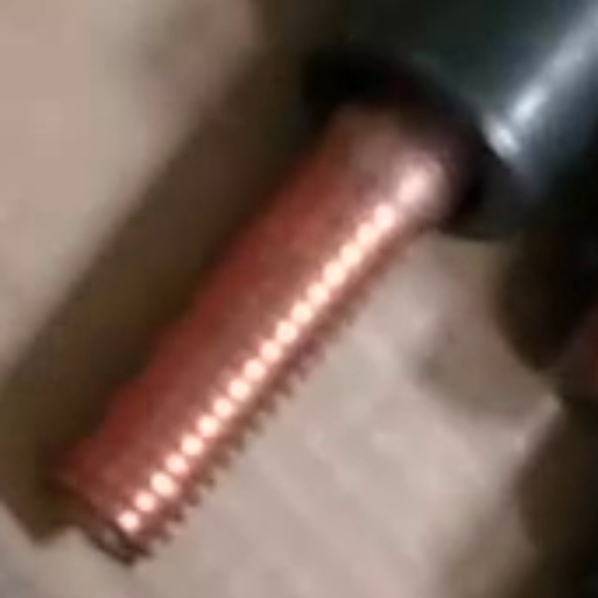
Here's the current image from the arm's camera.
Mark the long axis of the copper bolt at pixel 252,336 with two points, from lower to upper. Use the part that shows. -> 87,533 and 436,116
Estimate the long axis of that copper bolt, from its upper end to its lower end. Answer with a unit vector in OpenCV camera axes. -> x=-0.61, y=0.72, z=-0.33
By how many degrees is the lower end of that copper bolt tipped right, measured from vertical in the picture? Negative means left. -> -40
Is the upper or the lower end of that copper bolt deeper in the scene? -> The upper end.
